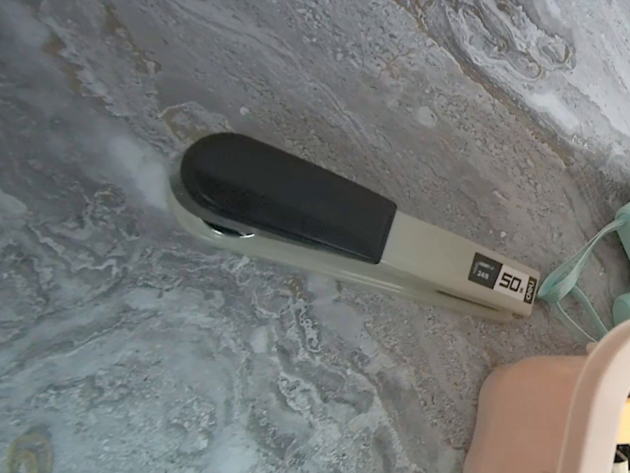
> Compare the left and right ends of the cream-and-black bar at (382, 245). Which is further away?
the right end
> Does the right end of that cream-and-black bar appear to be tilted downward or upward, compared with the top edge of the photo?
downward
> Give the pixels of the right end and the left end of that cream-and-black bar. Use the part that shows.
(534, 300) and (174, 170)
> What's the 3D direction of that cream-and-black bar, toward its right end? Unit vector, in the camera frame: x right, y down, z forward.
(0.92, 0.34, 0.19)
